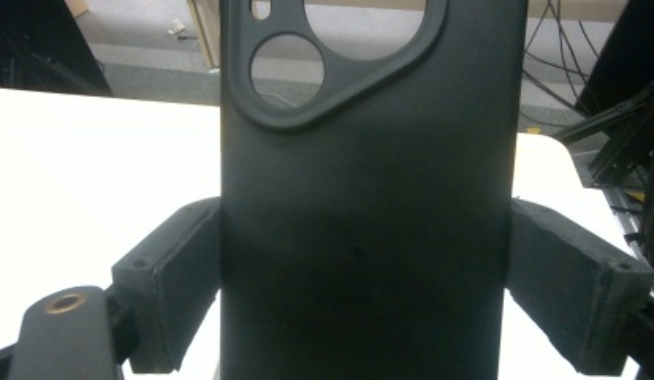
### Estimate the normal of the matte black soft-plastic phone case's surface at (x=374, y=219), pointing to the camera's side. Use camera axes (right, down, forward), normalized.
[-0.02, 0.13, -0.99]

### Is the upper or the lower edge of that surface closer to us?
The upper edge

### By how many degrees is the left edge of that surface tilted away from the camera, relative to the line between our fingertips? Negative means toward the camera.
1

